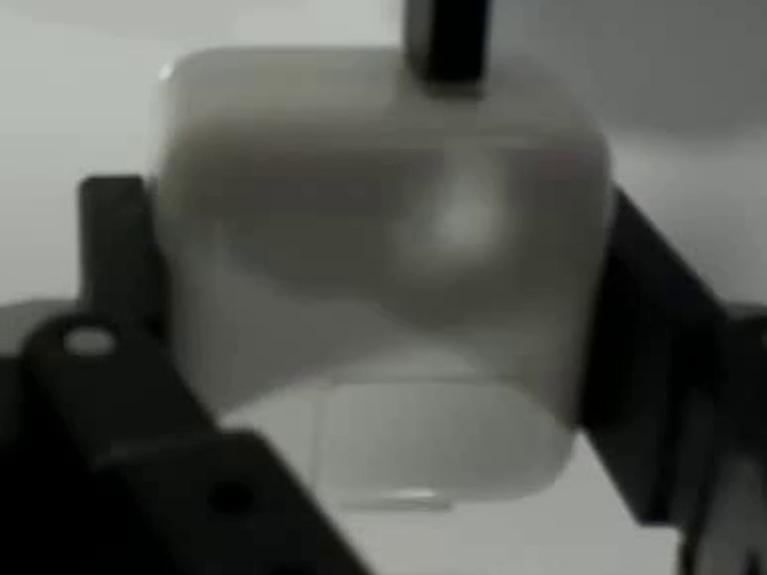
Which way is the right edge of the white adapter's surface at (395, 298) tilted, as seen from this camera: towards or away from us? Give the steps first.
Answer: Normal (right, down, forward): (0.18, 0.41, -0.90)
Result: Away.
